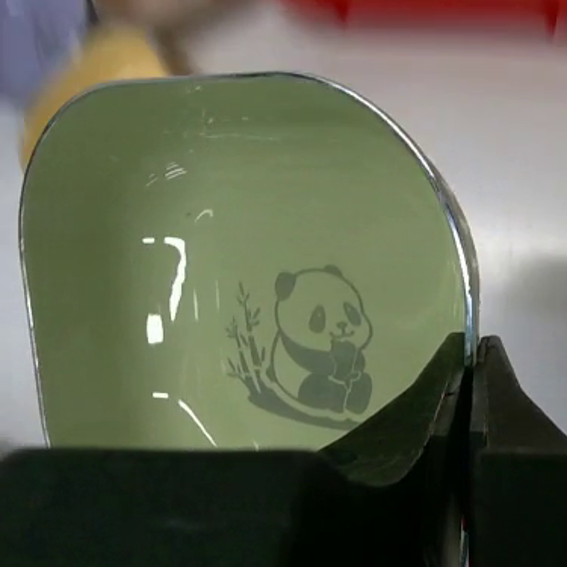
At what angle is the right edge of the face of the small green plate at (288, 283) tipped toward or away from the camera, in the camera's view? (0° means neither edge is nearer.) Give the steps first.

Normal (right, down, forward): (-0.55, 0.16, -0.82)
Result: toward the camera by 33 deg

